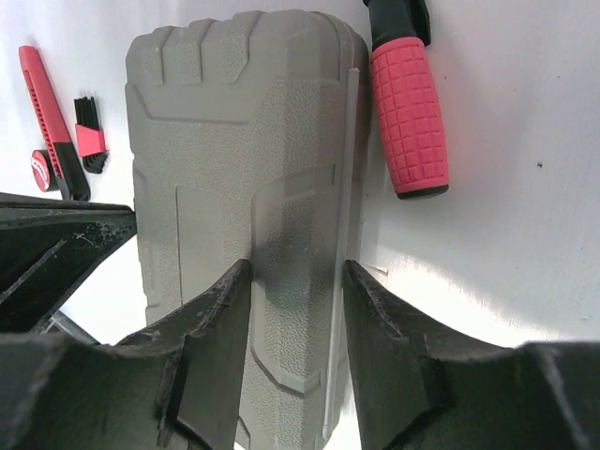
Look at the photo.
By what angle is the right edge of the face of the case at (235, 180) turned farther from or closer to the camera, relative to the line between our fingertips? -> 36 degrees closer.
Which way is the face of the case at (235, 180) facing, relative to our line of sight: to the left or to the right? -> Left.
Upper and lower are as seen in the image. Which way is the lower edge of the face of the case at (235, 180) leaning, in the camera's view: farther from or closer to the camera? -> Farther.
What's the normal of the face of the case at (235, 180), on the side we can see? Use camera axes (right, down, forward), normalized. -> [-0.59, 0.22, -0.78]
